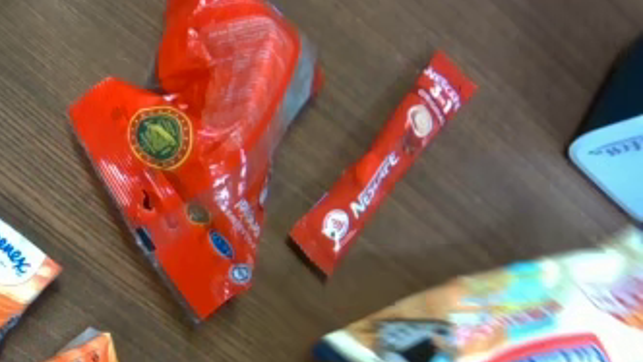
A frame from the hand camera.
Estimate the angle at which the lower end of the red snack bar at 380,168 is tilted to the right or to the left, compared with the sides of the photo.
39° left.
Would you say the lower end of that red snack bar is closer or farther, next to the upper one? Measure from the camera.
Closer.
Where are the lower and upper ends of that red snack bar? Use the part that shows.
305,259 and 465,64
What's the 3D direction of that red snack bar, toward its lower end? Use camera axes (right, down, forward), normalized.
x=-0.50, y=0.65, z=-0.57
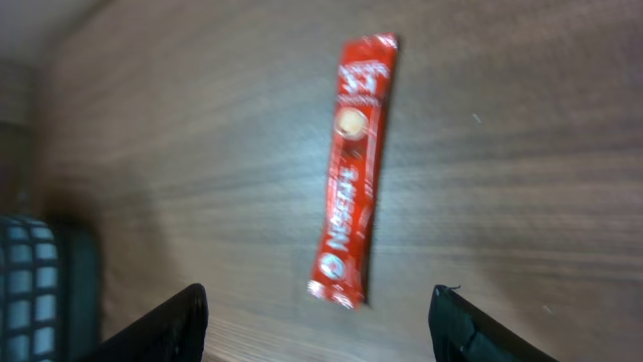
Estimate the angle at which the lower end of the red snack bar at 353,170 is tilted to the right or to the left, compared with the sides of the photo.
8° left.
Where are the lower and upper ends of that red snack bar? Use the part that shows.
334,304 and 372,31
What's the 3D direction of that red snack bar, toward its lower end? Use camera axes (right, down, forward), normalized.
x=-0.14, y=0.99, z=0.01
